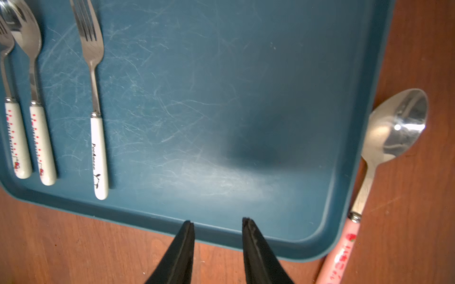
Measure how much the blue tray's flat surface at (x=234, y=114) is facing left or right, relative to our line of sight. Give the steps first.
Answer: Normal (right, down, forward): (-0.12, 0.18, -0.98)
Result: 4 degrees left
